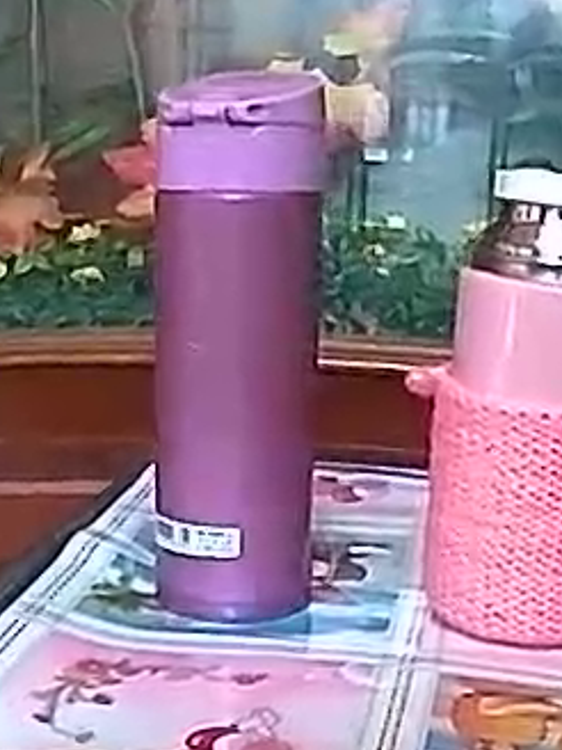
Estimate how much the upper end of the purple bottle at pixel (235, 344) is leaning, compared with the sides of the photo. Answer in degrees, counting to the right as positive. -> 3
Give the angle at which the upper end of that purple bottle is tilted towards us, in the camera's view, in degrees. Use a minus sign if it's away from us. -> 8
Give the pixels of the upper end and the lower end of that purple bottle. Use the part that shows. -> (249, 70) and (224, 622)
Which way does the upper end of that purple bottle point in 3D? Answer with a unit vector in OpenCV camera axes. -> x=0.05, y=-0.99, z=-0.15
